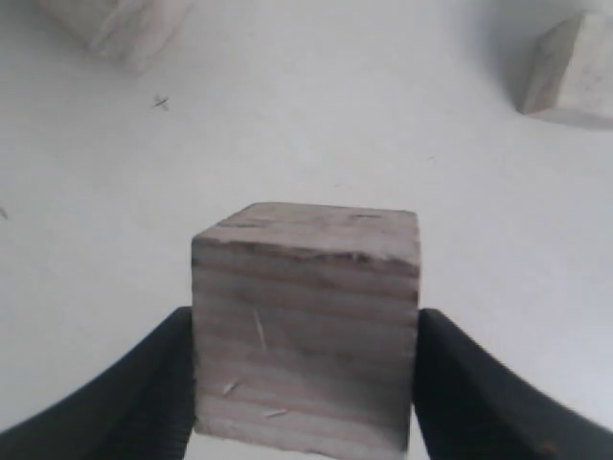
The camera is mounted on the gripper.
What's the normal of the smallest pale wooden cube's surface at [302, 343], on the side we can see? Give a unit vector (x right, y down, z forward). (-0.14, 0.19, -0.97)
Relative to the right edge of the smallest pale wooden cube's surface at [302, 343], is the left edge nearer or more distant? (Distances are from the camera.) More distant
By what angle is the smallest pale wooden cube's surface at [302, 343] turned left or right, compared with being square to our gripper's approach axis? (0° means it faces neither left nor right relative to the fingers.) 9° left
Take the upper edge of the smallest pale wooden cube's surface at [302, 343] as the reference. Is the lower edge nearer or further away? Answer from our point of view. Further away
